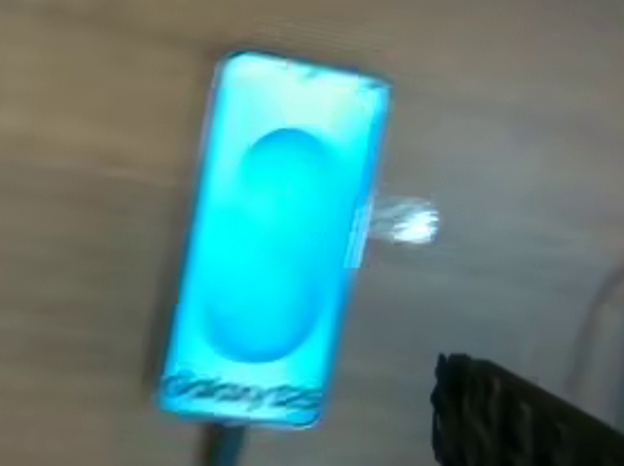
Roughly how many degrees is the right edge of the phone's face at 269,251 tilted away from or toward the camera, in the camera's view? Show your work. Normal (right, down, forward): x=0.40, y=0.20, z=-0.90
Result: 21° away
